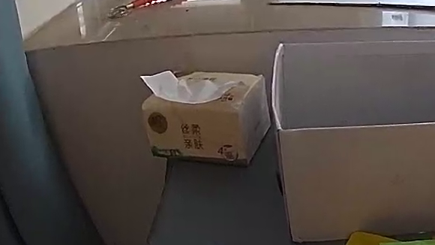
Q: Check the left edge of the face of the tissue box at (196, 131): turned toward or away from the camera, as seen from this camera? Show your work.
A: Normal (right, down, forward): x=-0.36, y=0.47, z=-0.81
Result: away
